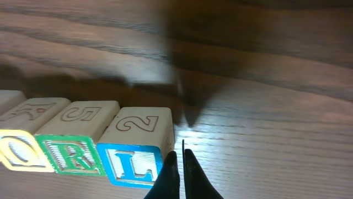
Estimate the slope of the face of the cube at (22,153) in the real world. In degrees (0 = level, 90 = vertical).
2 degrees.

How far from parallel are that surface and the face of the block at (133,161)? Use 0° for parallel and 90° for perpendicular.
3 degrees.

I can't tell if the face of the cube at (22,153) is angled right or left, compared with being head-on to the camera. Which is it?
Left.

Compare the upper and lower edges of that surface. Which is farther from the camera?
Lower.

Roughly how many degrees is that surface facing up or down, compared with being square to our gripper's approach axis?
Down by 4 degrees.

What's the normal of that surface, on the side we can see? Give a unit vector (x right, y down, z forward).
x=-0.11, y=0.47, z=-0.87

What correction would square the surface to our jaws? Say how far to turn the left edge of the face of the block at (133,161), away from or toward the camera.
Turn it toward the camera by 4 degrees.

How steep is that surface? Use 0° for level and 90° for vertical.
3 degrees.

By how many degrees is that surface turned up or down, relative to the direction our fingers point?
Down by 4 degrees.

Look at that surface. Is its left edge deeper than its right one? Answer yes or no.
Yes.

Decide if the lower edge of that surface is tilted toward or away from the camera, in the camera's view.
Away.

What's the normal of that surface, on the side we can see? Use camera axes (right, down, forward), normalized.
x=-0.07, y=0.48, z=-0.87

